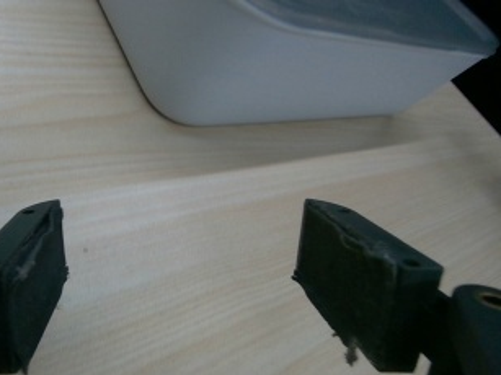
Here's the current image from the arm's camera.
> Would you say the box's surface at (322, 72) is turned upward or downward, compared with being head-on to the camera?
Downward.
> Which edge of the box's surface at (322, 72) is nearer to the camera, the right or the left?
The left edge.
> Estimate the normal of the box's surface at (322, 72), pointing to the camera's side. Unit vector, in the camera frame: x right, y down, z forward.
[0.40, 0.89, -0.23]
